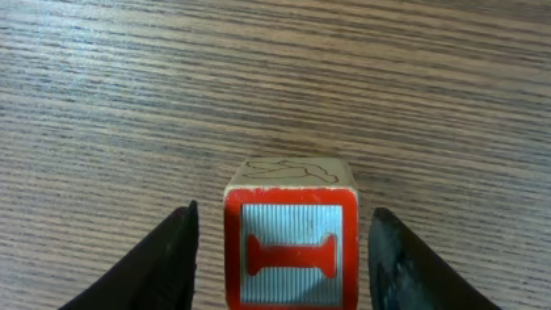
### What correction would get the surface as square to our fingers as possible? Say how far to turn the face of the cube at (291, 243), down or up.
Turn it down by 25 deg

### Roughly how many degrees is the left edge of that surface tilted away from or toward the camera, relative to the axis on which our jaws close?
Away from the camera by 2 deg

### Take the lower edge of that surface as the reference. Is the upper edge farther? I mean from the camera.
No

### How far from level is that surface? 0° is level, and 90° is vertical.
3 deg

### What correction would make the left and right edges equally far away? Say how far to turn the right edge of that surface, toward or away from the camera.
Turn it away from the camera by 1 deg

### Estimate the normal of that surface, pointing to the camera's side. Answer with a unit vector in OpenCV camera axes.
x=-0.05, y=0.18, z=-0.98

